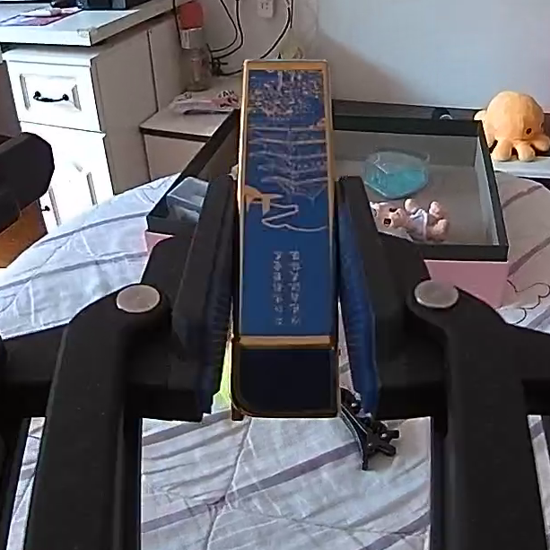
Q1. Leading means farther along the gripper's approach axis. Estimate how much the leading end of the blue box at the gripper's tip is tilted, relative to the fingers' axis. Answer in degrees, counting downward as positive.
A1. -33

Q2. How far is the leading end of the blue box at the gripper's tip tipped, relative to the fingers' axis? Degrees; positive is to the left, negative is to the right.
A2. 1

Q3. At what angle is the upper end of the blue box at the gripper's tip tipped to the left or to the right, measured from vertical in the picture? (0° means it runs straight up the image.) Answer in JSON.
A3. {"direction": "left", "degrees": 1}

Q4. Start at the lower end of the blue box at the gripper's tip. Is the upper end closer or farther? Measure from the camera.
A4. Farther

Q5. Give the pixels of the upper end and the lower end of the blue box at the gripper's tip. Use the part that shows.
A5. [283, 60] and [289, 419]

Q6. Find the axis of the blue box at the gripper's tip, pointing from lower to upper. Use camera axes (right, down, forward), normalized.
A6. x=0.00, y=-0.94, z=0.34

